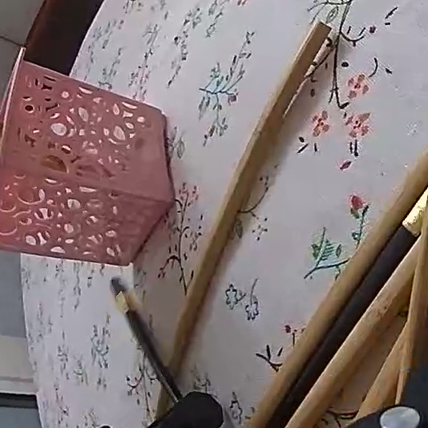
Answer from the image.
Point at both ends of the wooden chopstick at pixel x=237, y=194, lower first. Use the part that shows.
x=172, y=371 and x=325, y=25

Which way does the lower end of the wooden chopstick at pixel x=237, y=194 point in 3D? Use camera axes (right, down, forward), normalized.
[-0.38, 0.86, 0.35]

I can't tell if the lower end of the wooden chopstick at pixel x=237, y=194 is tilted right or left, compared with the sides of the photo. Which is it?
Left

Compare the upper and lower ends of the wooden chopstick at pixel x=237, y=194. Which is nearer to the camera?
The upper end

